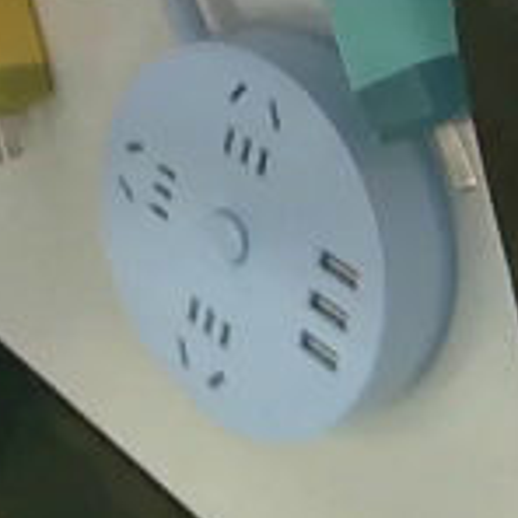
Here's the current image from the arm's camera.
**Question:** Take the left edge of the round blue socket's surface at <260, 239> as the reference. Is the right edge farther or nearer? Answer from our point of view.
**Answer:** nearer

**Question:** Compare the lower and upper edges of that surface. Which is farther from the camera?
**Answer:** lower

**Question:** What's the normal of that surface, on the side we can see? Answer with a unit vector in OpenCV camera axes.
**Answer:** (-0.68, 0.24, -0.70)

